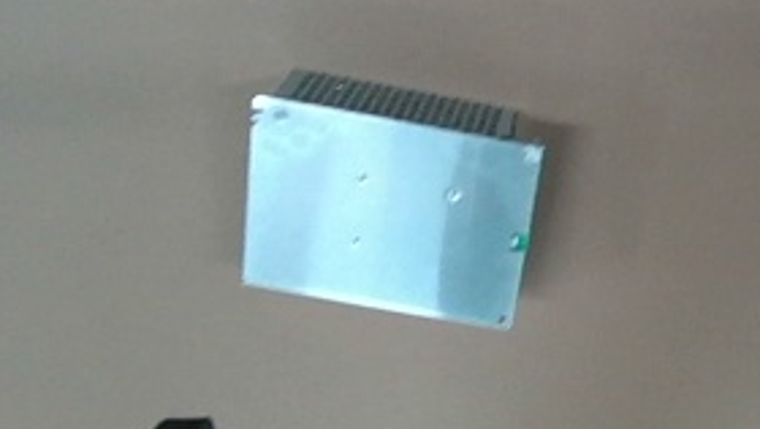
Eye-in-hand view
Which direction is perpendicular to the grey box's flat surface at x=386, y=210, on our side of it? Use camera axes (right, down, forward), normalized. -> (-0.21, 0.47, -0.86)
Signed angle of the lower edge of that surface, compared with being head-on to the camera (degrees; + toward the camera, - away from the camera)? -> -29
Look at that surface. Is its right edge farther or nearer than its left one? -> nearer
